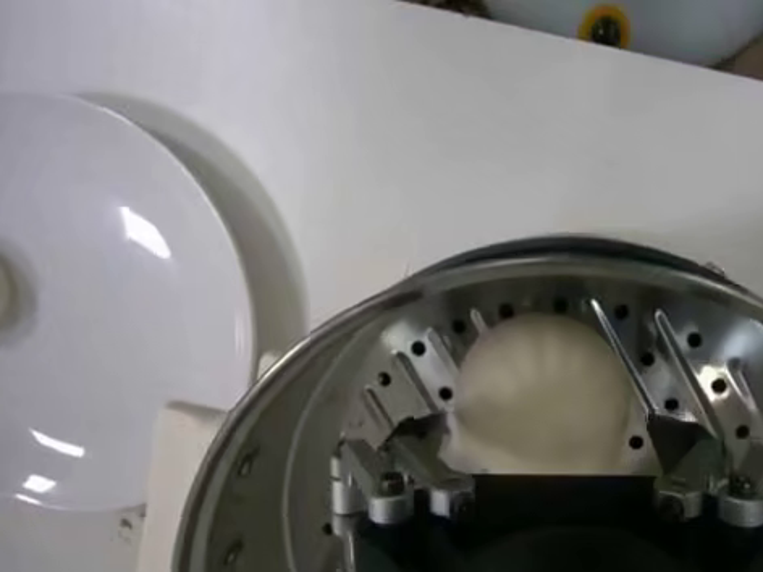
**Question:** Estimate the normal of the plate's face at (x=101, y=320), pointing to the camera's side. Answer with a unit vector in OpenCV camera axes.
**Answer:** x=-0.33, y=0.15, z=-0.93

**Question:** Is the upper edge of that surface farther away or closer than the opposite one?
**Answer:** closer

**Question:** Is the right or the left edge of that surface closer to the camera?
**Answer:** right

